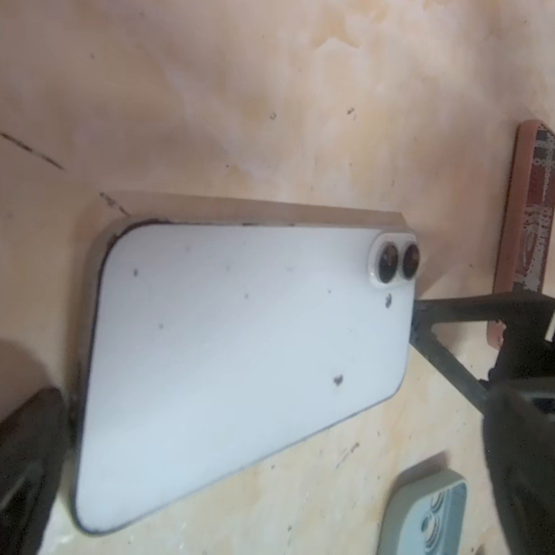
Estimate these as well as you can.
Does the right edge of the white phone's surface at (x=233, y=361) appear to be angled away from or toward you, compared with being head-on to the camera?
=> away
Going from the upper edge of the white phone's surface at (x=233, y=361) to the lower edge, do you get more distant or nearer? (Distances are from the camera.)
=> more distant
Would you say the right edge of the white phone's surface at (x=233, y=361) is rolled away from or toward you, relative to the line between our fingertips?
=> away
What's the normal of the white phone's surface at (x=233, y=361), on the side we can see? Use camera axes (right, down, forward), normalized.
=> (0.67, 0.23, -0.70)
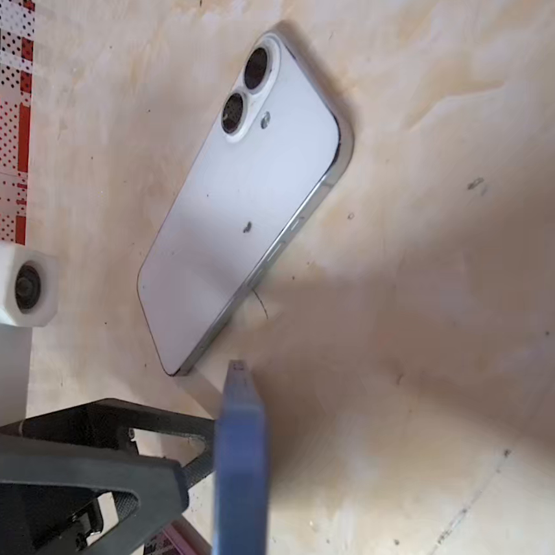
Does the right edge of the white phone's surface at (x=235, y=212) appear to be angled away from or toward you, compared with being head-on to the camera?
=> toward
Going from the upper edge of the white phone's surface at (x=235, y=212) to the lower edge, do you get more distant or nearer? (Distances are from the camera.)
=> nearer
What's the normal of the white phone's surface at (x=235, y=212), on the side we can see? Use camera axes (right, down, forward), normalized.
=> (-0.70, -0.08, -0.71)
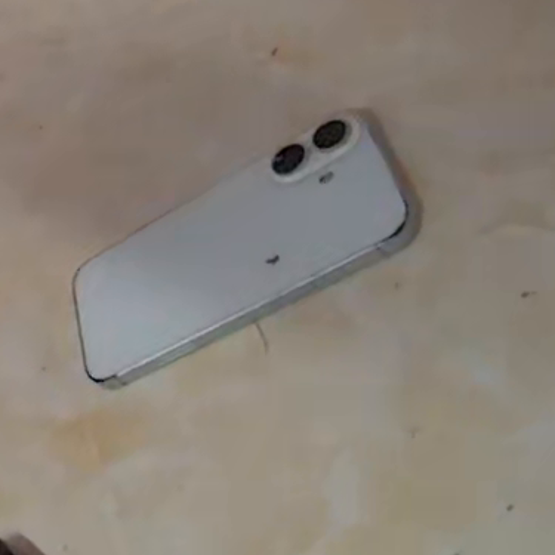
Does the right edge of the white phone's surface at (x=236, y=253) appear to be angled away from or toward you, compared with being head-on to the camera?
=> toward
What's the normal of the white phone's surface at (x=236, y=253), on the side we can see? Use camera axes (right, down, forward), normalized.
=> (-0.53, -0.47, -0.70)
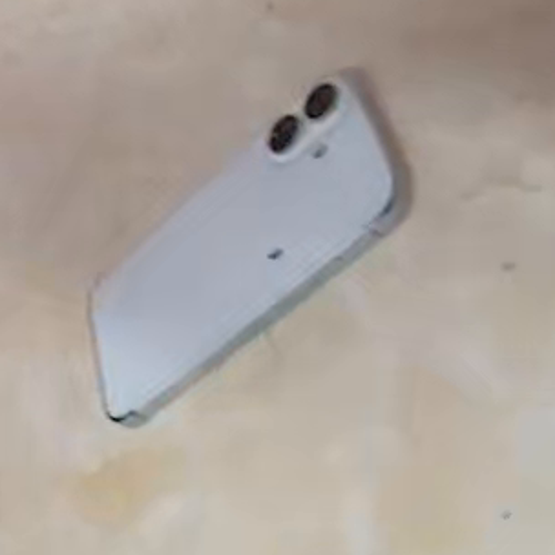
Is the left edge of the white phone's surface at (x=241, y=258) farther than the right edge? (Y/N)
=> Y
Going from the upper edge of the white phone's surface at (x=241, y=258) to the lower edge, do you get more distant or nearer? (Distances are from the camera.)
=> nearer
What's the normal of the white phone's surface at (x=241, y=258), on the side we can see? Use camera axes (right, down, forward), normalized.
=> (-0.67, -0.38, -0.64)
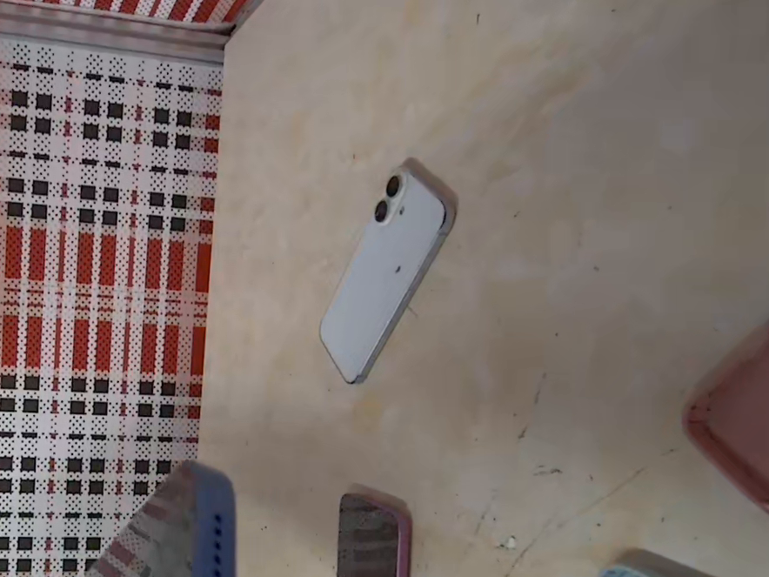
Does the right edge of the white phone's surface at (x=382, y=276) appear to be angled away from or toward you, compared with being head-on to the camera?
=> toward
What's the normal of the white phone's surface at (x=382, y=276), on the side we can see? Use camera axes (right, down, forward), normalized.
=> (-0.81, -0.08, -0.58)
